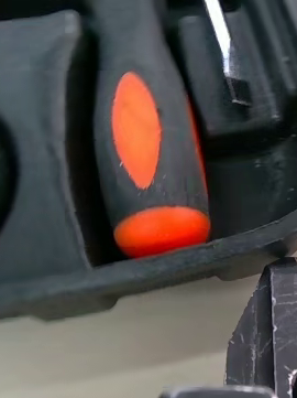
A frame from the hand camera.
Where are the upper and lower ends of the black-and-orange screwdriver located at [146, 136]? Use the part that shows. [128, 0] and [163, 254]
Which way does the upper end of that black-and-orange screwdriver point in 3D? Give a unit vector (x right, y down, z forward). x=-0.10, y=-0.86, z=0.51
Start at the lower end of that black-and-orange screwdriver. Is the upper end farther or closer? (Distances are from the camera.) farther
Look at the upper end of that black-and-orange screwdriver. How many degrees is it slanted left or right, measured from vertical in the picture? 8° left
